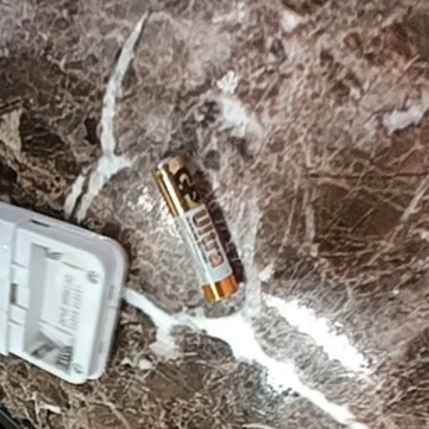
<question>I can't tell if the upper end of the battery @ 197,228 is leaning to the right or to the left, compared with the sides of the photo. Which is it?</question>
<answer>left</answer>
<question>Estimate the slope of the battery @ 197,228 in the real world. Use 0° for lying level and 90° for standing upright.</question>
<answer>1°</answer>
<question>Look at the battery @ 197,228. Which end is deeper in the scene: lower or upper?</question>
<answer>lower</answer>
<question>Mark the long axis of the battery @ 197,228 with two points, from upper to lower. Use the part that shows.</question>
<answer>165,160 and 225,298</answer>
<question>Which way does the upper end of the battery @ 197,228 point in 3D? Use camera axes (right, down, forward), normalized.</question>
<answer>(-0.39, -0.91, -0.12)</answer>
